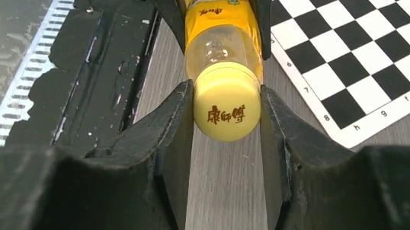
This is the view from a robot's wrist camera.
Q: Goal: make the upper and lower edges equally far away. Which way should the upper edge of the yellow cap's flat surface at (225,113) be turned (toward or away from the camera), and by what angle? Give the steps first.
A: Normal (right, down, forward): [0.03, 0.55, -0.83]
Result: turn it 33° away from the camera
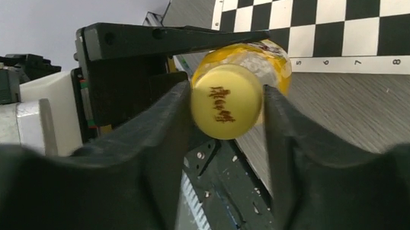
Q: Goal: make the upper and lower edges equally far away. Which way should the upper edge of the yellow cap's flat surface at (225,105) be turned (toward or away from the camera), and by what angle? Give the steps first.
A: Normal (right, down, forward): [-0.16, 0.40, -0.90]
Result: turn it 22° away from the camera
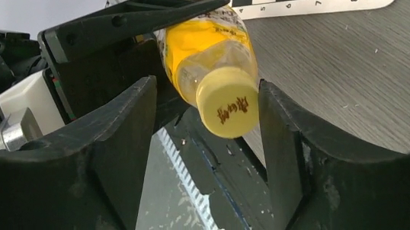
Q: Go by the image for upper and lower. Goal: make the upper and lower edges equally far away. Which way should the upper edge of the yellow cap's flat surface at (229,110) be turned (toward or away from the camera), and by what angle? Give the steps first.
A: Normal (right, down, forward): [0.04, 0.48, -0.88]
Result: turn it 28° away from the camera
